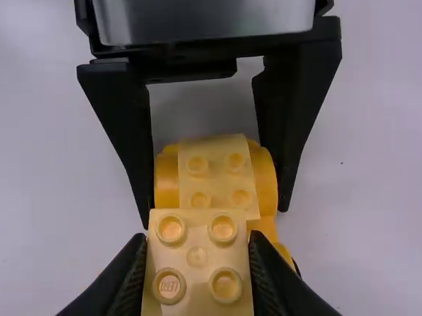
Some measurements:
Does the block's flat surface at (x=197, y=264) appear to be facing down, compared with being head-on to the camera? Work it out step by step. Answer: Normal (right, down, forward): [0.04, -0.52, -0.85]
Result: No.
